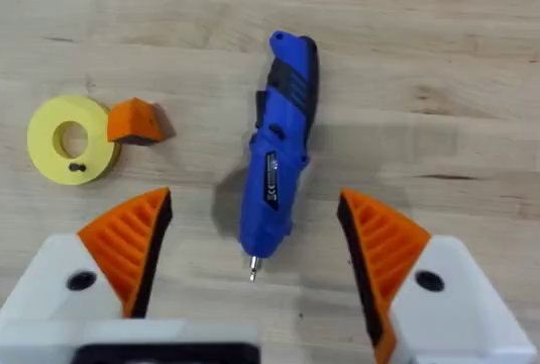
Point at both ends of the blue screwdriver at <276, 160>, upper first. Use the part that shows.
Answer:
<302, 34> and <251, 280>
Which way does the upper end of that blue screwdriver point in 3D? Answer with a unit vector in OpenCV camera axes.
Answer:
x=0.20, y=-0.98, z=-0.02
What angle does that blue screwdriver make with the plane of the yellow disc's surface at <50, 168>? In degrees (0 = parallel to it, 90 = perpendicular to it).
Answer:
2 degrees
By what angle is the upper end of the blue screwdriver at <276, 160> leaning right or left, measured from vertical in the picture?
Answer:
right by 12 degrees
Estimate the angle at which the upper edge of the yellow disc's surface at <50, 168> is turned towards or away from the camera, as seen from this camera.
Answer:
towards the camera by 1 degree
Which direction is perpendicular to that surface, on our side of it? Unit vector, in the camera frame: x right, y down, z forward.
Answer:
x=-0.01, y=0.05, z=-1.00
